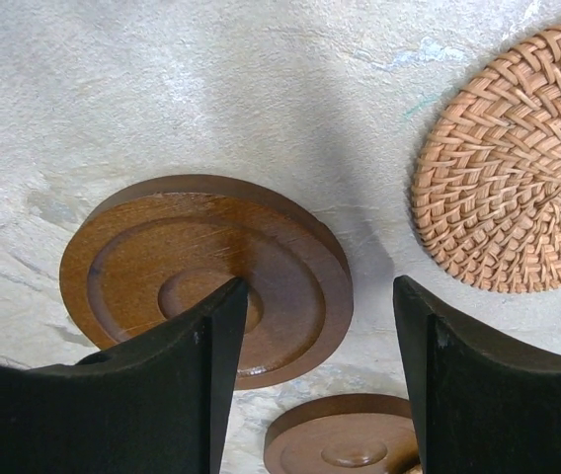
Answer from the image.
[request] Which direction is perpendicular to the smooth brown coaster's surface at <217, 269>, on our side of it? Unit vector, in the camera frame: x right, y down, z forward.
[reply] [-0.06, 0.60, -0.80]
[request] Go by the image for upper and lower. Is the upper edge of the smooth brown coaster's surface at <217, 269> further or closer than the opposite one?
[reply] closer
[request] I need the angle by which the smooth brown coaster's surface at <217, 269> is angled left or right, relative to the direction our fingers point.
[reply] 2 degrees right
